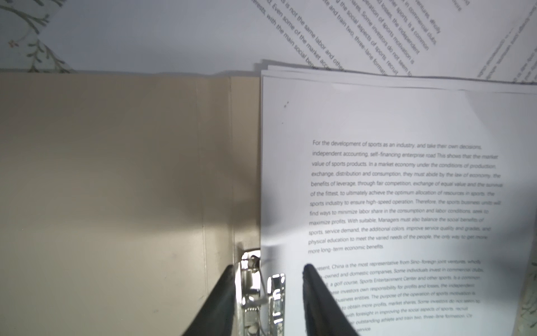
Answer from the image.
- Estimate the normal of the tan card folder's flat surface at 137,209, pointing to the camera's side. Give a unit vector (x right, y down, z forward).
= x=0.08, y=0.12, z=-0.99
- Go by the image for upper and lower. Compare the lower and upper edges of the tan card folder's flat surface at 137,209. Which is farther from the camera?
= Lower
